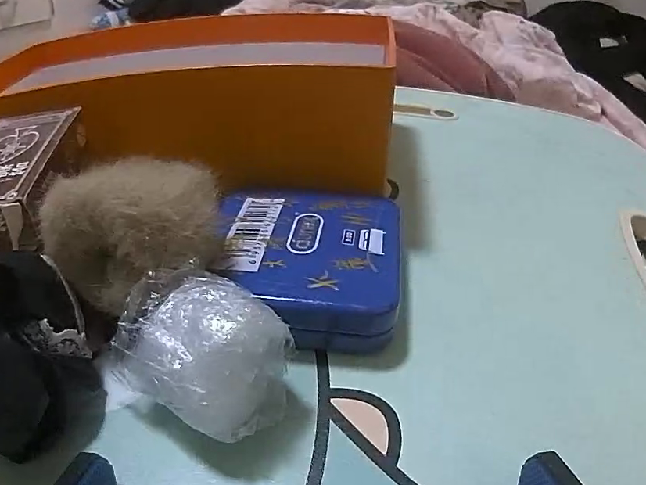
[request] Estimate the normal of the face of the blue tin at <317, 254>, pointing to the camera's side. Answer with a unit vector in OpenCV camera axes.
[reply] x=0.03, y=-0.80, z=-0.60
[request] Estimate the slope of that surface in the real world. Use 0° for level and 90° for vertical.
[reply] 2 degrees
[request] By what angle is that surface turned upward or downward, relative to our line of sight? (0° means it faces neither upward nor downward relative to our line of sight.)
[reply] Up by 52 degrees
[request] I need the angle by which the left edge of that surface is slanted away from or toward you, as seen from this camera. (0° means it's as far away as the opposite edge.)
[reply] Toward by 2 degrees
